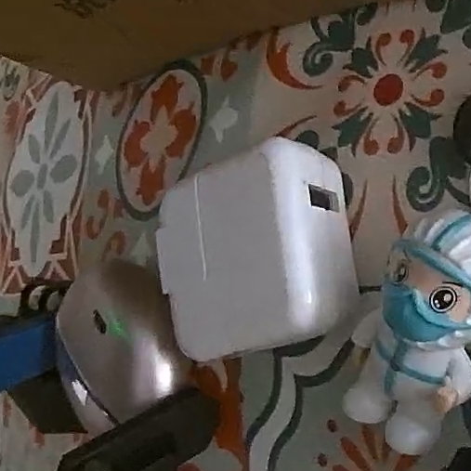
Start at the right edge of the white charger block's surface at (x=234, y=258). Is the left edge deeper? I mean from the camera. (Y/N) Y
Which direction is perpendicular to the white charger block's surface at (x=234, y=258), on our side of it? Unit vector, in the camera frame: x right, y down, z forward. x=-0.64, y=-0.05, z=-0.77
